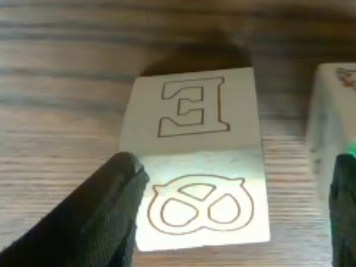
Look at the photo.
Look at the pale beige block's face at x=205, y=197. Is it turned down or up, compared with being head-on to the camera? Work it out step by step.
Normal (right, down, forward): [-0.01, 0.52, -0.85]
Result: down
